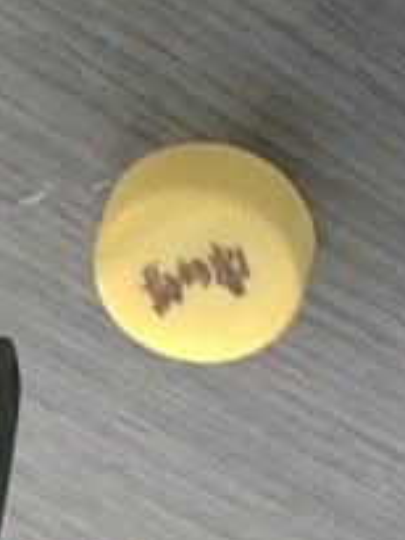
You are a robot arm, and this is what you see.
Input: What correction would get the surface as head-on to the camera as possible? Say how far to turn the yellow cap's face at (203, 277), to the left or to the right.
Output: Turn it 10° right
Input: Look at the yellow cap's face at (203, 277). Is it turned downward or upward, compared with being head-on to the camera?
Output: Down
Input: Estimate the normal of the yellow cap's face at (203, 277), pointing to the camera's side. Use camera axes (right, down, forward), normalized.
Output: (-0.14, 0.51, -0.85)
